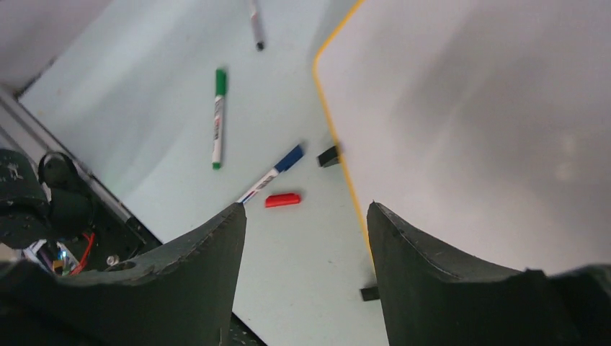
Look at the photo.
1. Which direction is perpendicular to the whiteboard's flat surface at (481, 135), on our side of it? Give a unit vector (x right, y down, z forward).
[-0.82, 0.03, -0.57]
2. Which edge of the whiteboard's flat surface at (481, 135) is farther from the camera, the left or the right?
Left
